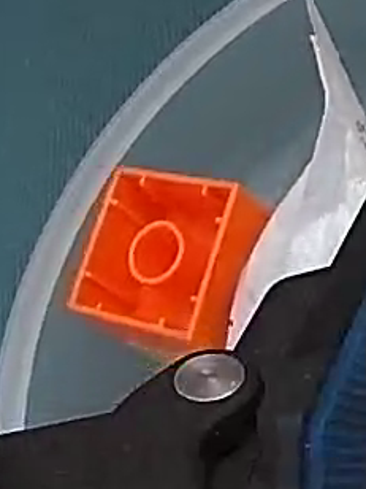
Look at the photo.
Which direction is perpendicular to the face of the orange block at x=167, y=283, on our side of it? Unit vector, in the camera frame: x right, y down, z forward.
(-0.50, -0.43, -0.75)
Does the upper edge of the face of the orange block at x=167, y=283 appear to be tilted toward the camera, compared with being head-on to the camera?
no
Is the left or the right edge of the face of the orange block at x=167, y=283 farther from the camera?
left
